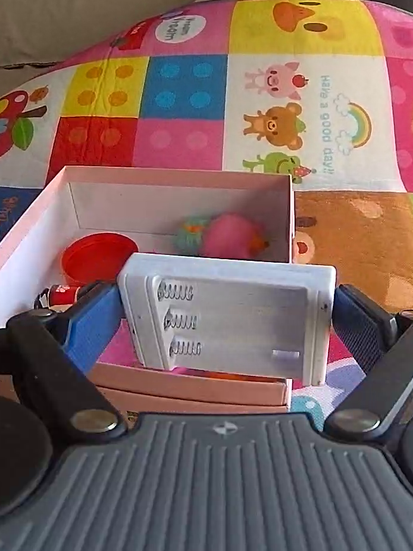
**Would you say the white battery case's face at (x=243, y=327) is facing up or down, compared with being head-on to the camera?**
Down

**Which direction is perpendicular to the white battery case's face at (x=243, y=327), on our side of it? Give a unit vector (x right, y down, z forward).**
x=-0.20, y=0.38, z=-0.90

